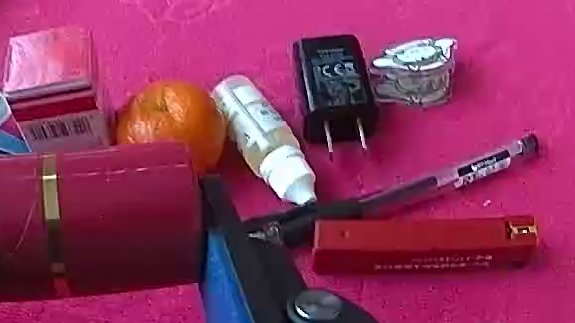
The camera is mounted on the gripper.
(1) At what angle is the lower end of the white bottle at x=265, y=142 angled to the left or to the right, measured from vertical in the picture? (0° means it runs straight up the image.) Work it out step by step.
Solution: Ends: lower x=307, y=204; upper x=222, y=80
Result: Right by 34°.
